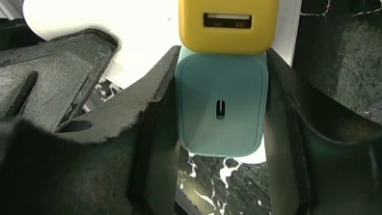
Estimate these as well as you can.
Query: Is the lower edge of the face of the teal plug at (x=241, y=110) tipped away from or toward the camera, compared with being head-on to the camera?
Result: away from the camera
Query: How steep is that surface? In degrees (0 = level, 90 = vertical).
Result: 41°
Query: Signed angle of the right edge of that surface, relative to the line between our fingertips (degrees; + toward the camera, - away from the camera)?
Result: 1
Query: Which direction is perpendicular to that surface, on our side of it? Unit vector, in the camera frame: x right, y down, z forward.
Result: (-0.10, 0.60, -0.79)
